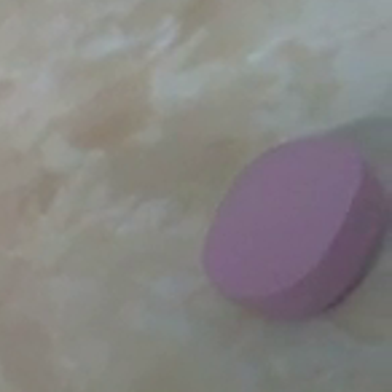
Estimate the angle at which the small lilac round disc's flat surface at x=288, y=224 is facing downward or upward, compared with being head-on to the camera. 30 degrees up.
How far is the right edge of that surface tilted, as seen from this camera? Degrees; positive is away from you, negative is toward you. -29
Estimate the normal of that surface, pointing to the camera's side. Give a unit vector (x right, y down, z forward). x=-0.48, y=-0.47, z=-0.74
